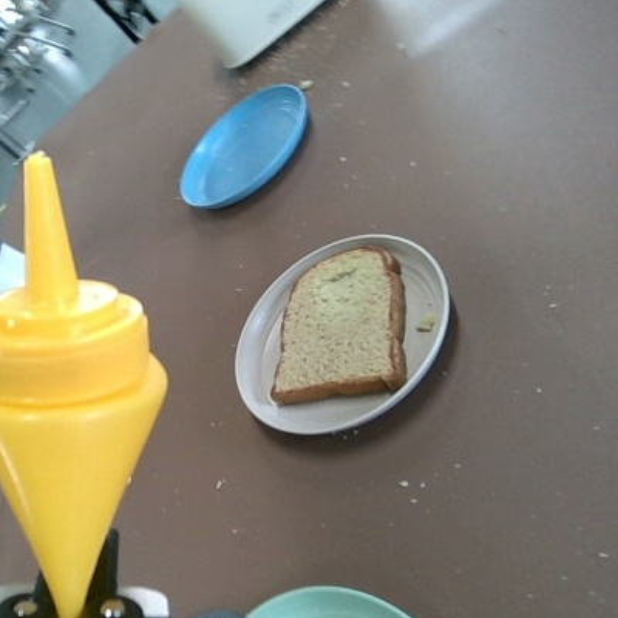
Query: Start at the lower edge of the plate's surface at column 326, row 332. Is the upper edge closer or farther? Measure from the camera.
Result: farther
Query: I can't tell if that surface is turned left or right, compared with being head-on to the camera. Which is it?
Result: left
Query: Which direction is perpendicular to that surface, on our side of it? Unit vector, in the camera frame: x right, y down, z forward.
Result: [-0.54, -0.50, -0.67]
